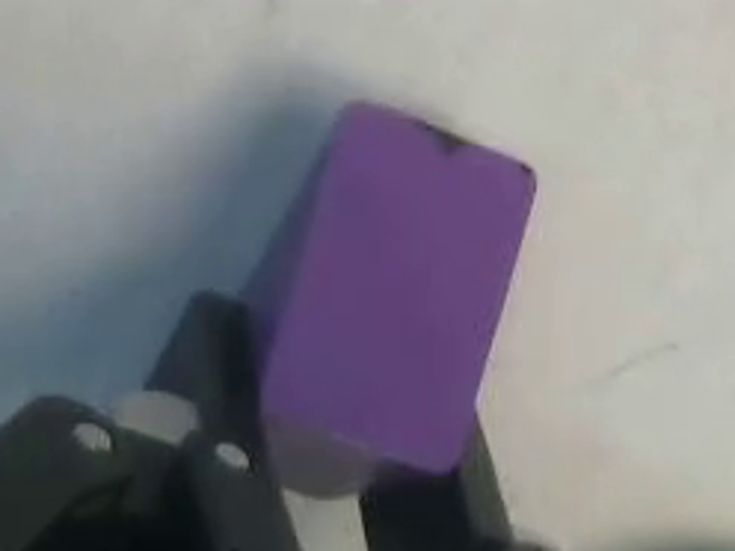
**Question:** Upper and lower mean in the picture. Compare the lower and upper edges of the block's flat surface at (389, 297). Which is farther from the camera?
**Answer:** the upper edge

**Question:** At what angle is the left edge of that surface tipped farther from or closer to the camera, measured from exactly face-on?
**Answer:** closer to the camera by 16 deg

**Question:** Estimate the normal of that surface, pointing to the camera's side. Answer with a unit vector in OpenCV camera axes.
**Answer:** x=0.24, y=-0.44, z=-0.86

